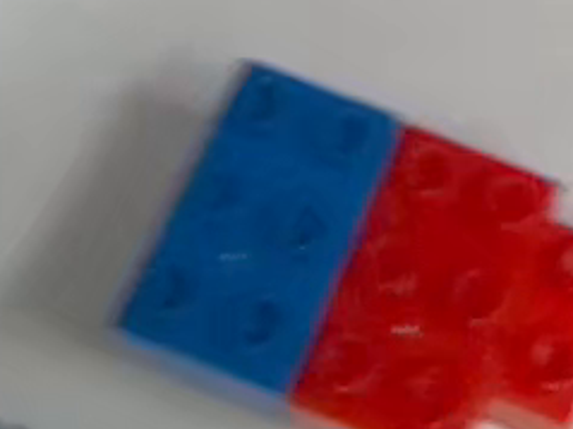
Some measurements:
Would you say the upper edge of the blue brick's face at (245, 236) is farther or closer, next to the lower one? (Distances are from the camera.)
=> Farther
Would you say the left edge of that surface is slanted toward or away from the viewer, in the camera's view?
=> Away
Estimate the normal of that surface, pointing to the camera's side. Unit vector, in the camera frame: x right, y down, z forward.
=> [-0.14, -0.26, -0.95]
